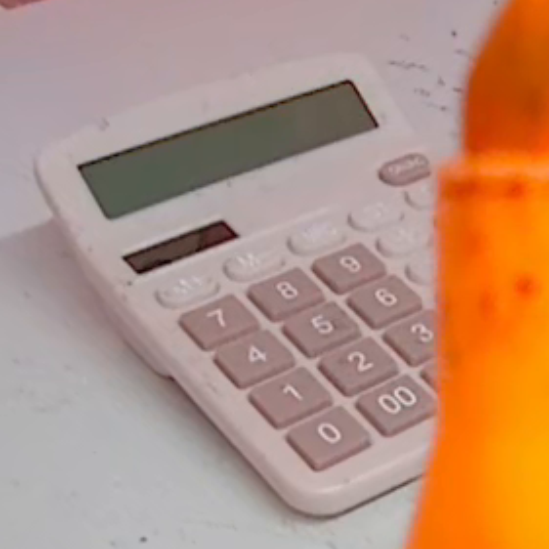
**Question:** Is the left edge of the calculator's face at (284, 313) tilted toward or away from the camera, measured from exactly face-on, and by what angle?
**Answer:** 0 degrees.

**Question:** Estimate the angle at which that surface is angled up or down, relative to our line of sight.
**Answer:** Up by 52 degrees.

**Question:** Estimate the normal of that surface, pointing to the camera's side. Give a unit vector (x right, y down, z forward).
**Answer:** x=-0.01, y=-0.81, z=-0.59

